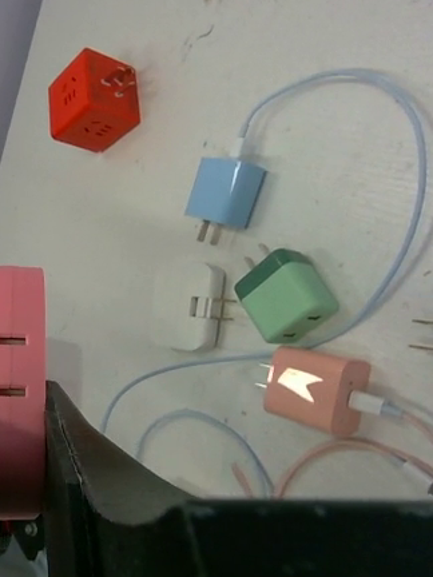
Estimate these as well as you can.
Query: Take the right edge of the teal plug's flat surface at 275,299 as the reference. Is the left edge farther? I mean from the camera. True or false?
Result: true
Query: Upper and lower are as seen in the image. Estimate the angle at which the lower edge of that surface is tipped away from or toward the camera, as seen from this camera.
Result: 7° toward
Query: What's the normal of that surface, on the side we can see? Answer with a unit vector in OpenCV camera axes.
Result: [-0.62, -0.11, -0.78]
